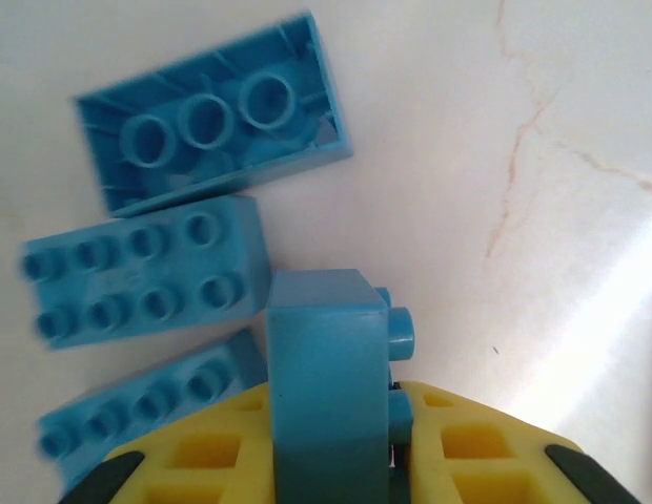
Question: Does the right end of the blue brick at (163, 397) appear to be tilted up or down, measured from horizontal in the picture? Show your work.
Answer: Ends: right (260, 352); left (41, 454)
Result: Up

